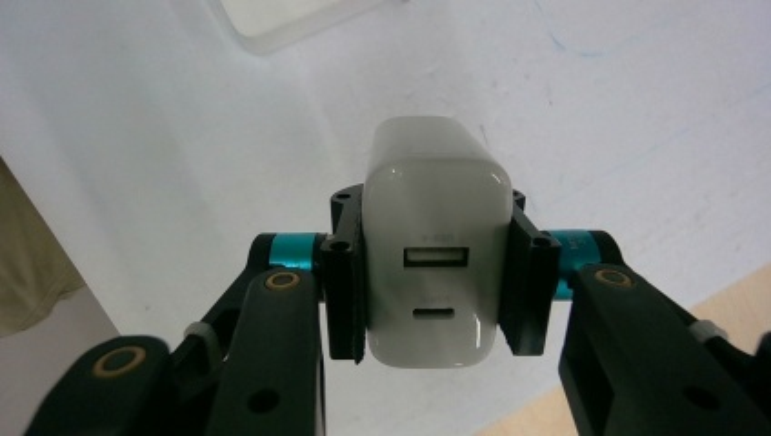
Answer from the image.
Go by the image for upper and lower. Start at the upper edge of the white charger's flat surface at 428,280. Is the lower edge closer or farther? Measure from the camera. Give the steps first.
Normal (right, down, forward): (0.03, 0.33, -0.94)
Result: Farther.
